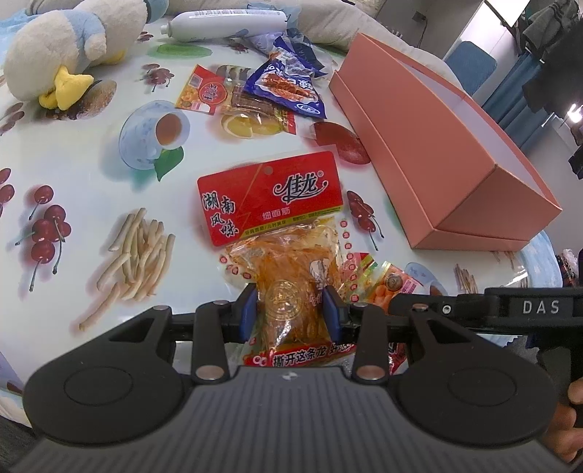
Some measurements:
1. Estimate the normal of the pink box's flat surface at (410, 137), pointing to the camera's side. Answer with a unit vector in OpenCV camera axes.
[-0.92, -0.07, -0.38]
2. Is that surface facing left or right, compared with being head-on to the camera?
left
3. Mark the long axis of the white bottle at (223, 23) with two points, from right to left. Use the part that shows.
(286, 22) and (161, 31)
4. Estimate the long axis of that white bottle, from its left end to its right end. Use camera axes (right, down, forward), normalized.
[0.87, -0.31, 0.38]
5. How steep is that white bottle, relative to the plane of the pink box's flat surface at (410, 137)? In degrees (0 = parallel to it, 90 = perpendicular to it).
68°
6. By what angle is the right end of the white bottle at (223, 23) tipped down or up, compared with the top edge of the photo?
4° up
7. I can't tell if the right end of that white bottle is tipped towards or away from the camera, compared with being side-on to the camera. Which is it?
away from the camera
